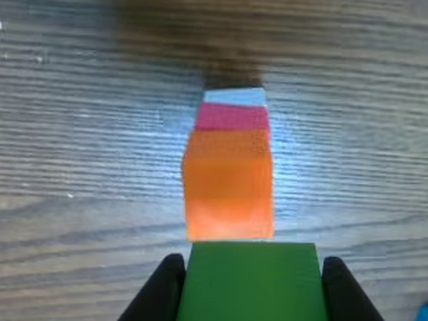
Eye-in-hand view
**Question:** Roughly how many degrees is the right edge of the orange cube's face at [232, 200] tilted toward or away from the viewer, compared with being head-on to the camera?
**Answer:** 3 degrees toward

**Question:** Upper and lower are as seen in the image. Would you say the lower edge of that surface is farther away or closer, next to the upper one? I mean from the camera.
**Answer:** farther away

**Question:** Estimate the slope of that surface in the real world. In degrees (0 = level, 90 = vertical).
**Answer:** 5 degrees

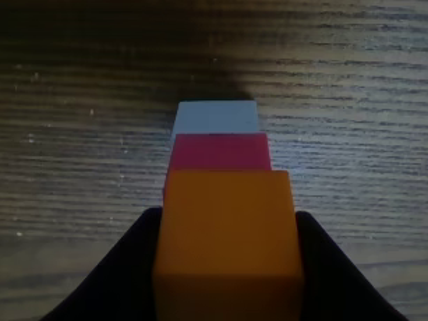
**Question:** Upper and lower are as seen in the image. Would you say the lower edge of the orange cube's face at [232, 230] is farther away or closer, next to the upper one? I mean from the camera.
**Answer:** closer

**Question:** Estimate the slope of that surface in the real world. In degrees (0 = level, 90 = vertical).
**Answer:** 70 degrees

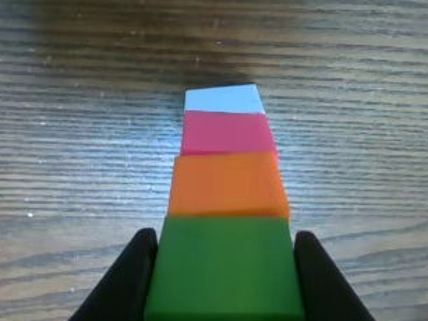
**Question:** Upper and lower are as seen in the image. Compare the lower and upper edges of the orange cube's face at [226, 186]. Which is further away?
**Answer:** upper

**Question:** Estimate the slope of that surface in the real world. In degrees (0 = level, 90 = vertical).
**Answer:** 83 degrees

